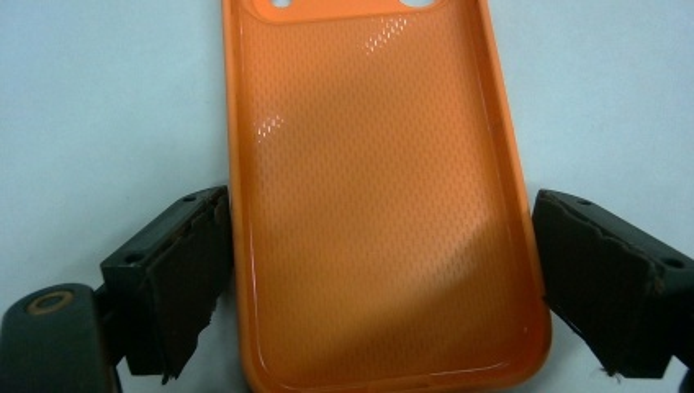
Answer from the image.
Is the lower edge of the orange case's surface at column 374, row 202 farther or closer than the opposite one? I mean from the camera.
closer
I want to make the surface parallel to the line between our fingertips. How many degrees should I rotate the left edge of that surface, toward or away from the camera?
0°
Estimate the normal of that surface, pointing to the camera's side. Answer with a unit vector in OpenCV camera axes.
x=0.00, y=-0.18, z=-0.98
